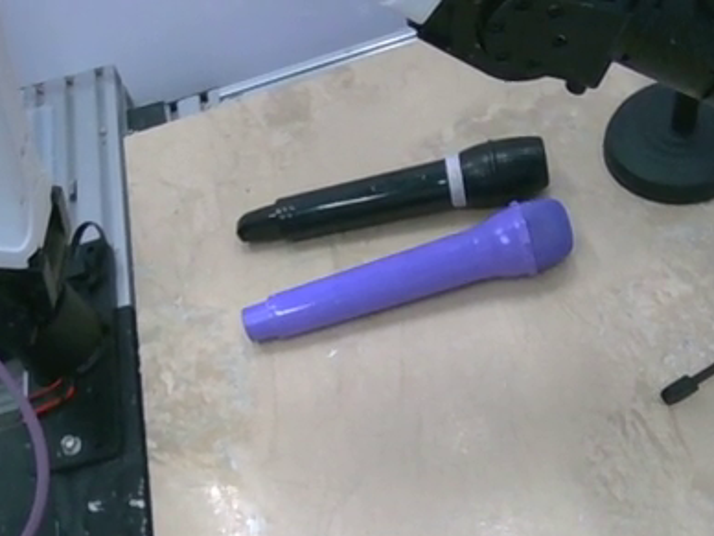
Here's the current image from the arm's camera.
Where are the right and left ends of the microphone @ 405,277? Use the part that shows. 570,225 and 245,328
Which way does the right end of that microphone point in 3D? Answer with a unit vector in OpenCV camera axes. x=0.94, y=-0.30, z=-0.14
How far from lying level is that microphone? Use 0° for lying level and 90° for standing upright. 5°
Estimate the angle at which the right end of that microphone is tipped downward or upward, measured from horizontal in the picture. 17° up
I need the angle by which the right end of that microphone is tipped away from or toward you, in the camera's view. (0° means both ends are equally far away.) 5° toward
